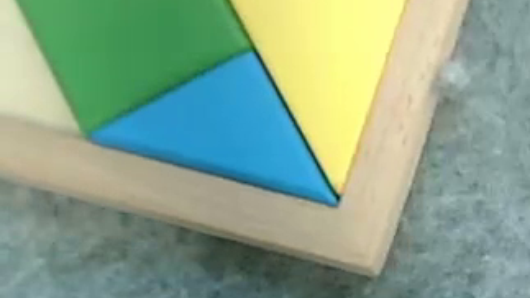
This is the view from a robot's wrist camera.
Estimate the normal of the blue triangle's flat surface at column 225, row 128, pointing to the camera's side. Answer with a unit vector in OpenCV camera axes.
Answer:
(-0.27, -0.36, -0.89)
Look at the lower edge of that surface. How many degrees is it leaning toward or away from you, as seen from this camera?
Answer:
Toward me by 24°.
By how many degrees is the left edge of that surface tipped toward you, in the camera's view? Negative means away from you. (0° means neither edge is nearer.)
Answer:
-20
